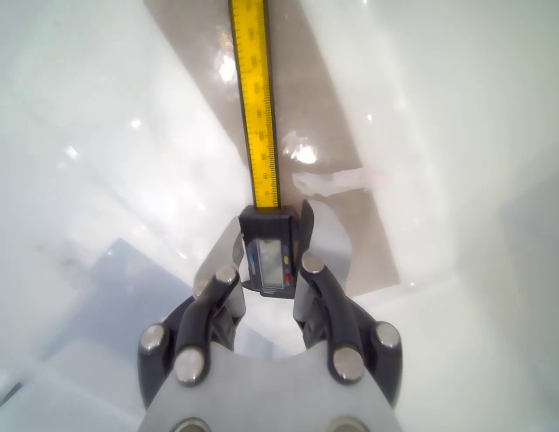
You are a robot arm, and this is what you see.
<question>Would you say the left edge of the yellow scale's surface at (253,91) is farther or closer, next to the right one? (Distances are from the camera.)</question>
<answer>Farther.</answer>
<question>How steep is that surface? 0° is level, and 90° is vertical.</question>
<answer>2 degrees.</answer>
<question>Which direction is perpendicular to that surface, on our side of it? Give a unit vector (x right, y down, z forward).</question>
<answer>x=-0.08, y=0.45, z=-0.89</answer>
